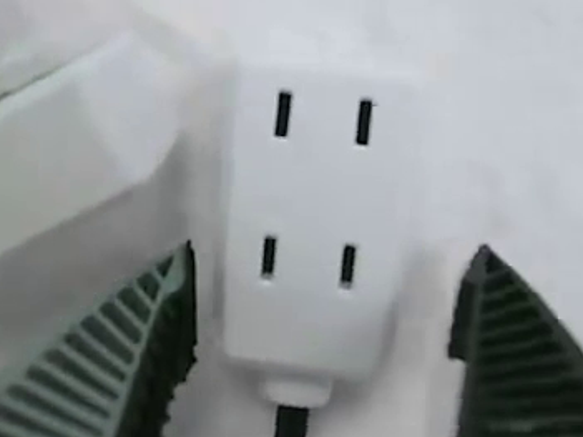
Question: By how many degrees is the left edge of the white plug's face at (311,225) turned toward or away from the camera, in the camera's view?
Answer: toward by 3 deg

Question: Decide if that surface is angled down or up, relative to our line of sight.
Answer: down

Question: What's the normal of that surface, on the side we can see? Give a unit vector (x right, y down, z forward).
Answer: x=0.02, y=0.26, z=-0.97

